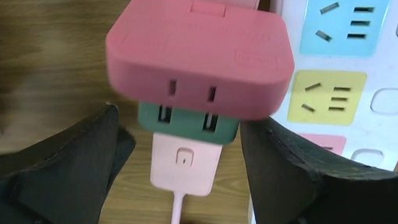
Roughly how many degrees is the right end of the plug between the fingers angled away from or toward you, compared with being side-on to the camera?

0 degrees

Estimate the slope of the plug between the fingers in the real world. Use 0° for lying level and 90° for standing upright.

1 degree

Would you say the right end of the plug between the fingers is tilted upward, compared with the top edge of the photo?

no

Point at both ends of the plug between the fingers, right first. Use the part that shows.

(236, 135) and (137, 113)

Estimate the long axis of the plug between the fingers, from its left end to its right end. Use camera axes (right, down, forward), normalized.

[0.98, 0.21, 0.02]

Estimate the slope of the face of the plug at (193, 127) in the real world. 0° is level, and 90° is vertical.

3 degrees

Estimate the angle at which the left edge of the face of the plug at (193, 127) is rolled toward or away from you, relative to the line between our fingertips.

7 degrees away

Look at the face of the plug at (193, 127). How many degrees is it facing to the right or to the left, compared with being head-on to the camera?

8 degrees left

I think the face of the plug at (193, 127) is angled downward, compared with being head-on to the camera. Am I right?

yes

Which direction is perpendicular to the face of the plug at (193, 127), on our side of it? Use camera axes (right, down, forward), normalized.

[-0.09, 0.59, -0.80]

